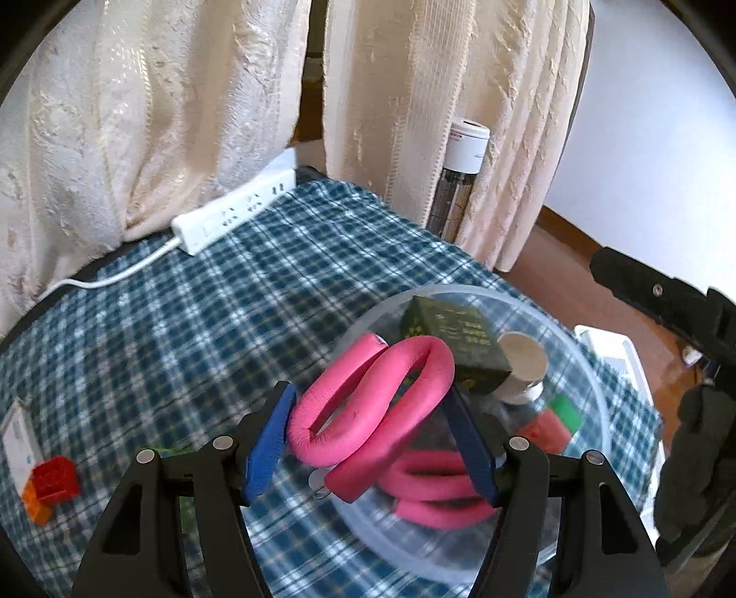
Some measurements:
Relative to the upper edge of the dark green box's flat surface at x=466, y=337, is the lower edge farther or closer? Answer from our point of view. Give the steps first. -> Normal (right, down, forward): [0.33, -0.71, -0.63]
Result: Closer.
